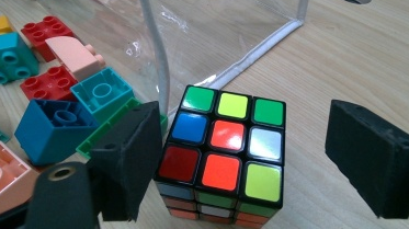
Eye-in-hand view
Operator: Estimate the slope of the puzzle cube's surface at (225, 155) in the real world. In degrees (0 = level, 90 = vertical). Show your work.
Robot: Normal (right, down, forward): [-0.02, -0.54, -0.84]
Up: [-0.01, -0.56, -0.83]
Result: 2 degrees
